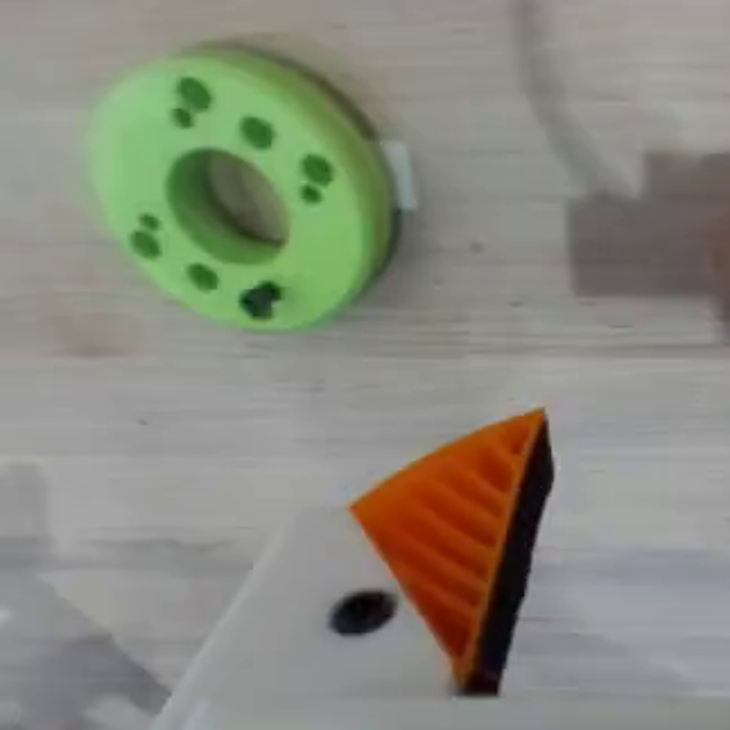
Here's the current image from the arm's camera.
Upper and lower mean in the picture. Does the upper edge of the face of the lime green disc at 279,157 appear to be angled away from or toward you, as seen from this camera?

Toward me.

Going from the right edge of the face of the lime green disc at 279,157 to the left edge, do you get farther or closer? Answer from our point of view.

Farther.

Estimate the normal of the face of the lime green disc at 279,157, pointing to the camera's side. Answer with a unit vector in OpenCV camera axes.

[-0.41, 0.48, -0.77]

